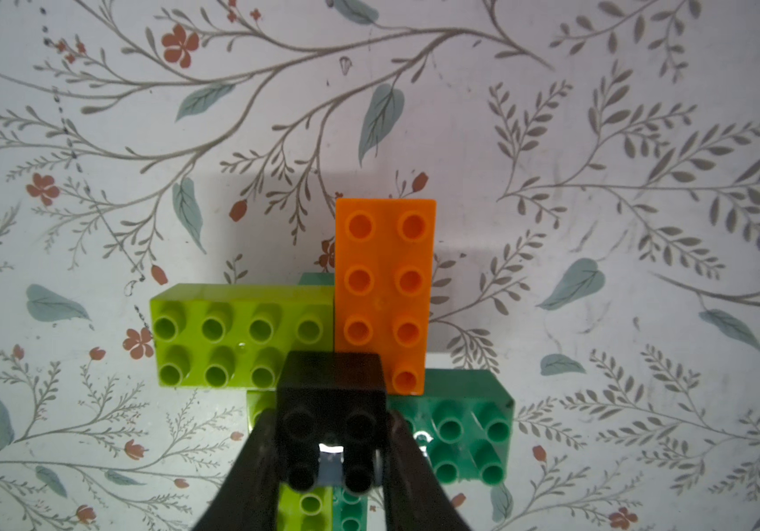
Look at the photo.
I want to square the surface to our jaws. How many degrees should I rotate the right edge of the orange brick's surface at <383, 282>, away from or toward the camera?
Turn it away from the camera by 1°

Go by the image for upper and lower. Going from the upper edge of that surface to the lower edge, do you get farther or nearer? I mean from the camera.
Farther

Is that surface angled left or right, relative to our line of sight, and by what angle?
Right by 8°

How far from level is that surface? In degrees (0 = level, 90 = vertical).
2°

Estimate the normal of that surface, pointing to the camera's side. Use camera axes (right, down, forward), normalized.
(0.13, 0.16, -0.98)

